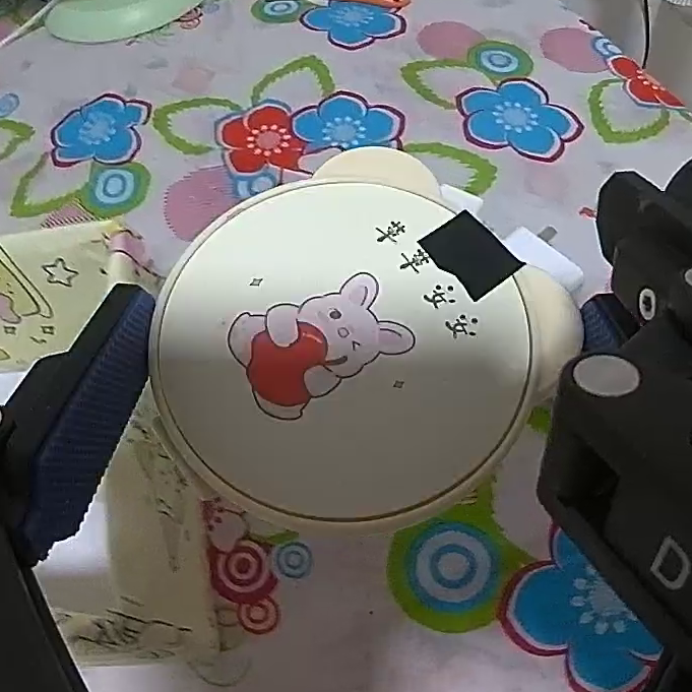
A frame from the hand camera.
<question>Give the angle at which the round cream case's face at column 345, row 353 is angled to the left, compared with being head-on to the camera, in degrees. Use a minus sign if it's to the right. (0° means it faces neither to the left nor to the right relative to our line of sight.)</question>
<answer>1</answer>
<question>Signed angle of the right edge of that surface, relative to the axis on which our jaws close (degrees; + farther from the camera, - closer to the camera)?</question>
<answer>0</answer>
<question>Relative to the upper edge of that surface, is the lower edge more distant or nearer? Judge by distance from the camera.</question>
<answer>Nearer.</answer>
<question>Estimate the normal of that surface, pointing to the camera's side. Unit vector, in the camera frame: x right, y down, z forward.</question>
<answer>(-0.02, -0.31, -0.95)</answer>
